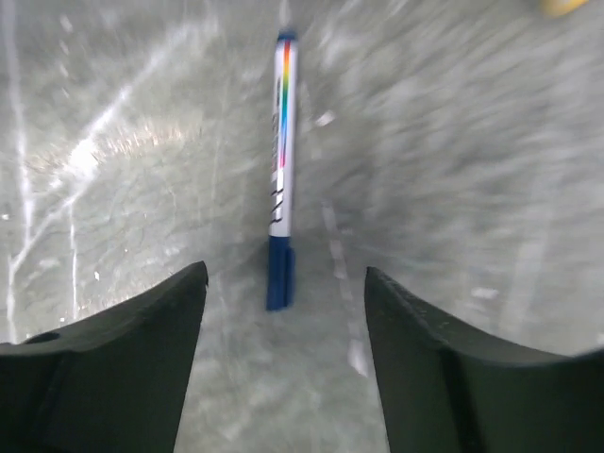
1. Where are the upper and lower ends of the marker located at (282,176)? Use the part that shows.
(286,29) and (278,310)
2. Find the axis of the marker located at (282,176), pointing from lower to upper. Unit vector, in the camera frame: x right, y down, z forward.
(0.04, -0.99, -0.14)
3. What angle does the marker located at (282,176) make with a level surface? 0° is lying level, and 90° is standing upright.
1 deg.
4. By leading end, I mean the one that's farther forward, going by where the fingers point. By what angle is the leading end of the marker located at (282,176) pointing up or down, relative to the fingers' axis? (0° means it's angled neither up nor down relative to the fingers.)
Up by 48 deg.
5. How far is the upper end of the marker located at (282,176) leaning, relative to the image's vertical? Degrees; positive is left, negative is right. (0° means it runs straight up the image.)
-2
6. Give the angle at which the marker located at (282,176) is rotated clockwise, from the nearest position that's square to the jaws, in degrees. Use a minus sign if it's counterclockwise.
2
